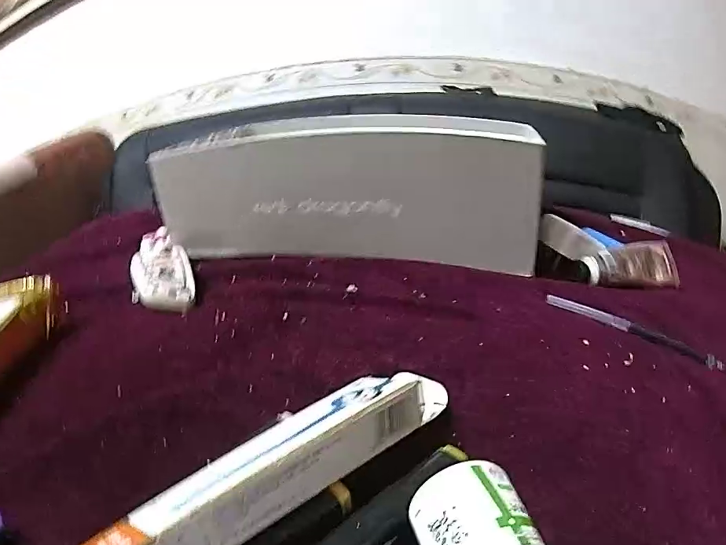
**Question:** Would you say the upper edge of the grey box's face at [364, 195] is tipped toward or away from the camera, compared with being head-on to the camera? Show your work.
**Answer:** Normal (right, down, forward): [-0.27, 0.40, -0.88]
Result: toward

